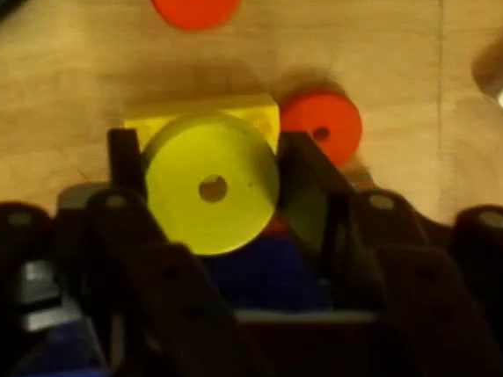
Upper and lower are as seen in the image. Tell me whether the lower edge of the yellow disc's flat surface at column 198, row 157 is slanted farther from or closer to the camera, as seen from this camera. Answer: Farther from the camera
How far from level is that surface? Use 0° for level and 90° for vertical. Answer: 8°
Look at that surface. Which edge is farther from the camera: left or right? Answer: The right edge
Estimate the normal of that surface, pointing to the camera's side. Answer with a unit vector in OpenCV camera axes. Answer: (0.23, 0.32, -0.92)
